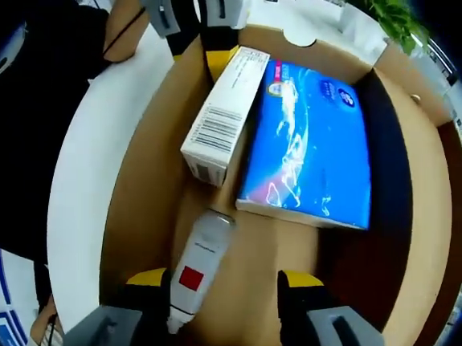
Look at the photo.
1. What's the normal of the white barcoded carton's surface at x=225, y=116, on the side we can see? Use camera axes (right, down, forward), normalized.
x=0.01, y=-0.32, z=-0.95
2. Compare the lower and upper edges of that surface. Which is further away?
The upper edge.
